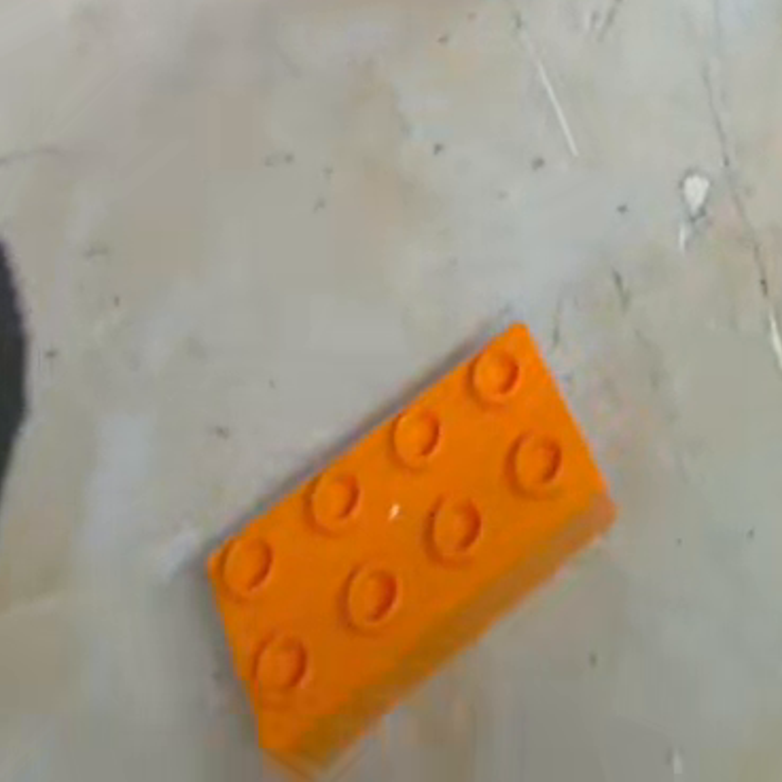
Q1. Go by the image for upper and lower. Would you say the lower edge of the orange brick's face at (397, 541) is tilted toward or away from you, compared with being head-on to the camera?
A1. toward

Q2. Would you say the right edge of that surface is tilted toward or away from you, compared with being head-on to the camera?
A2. toward

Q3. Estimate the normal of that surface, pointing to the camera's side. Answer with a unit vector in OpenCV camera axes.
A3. [-0.24, -0.30, -0.92]

